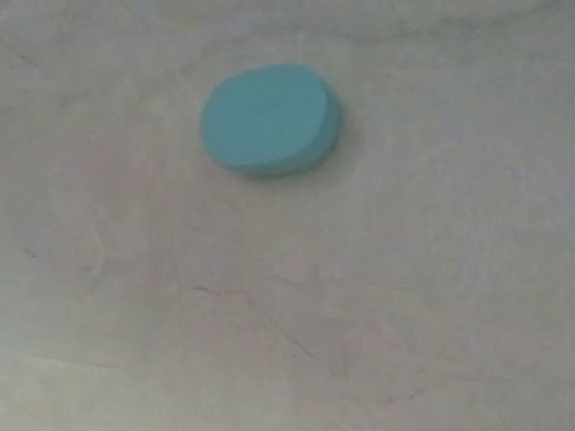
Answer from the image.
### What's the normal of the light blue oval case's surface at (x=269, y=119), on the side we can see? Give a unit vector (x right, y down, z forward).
x=-0.38, y=-0.23, z=-0.90

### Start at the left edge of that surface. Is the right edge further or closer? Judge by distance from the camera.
closer

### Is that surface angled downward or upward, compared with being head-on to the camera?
upward

